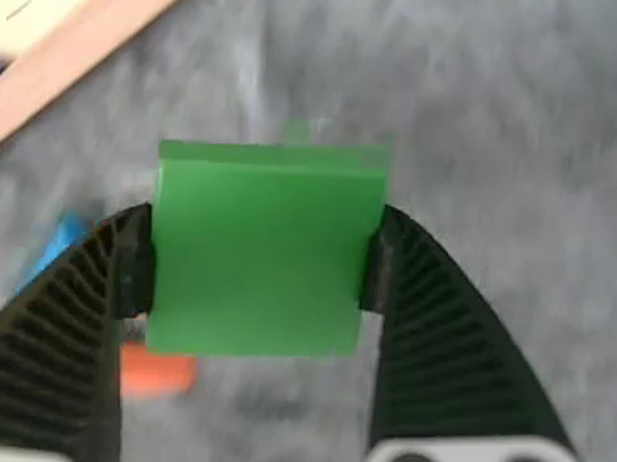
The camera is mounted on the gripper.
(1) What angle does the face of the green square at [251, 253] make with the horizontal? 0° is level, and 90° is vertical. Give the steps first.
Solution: Normal (right, down, forward): (0.15, 0.44, -0.88)
Up: (0.02, 0.63, -0.77)
Result: 15 degrees
